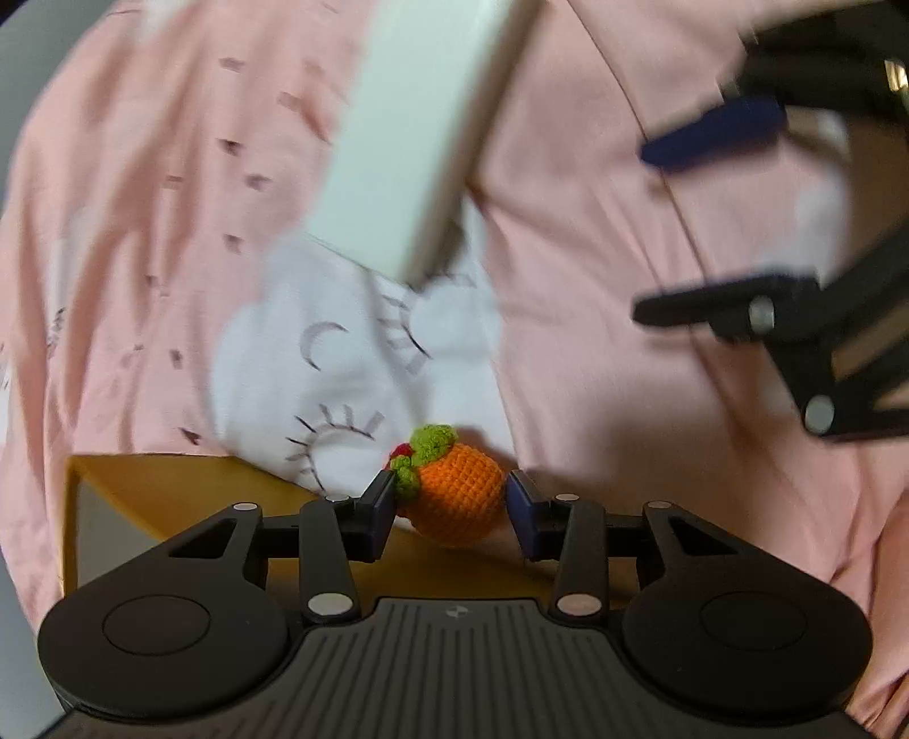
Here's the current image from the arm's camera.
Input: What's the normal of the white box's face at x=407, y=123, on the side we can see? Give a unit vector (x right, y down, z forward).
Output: [-0.38, 0.32, -0.87]
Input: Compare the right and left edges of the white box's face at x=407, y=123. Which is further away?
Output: left
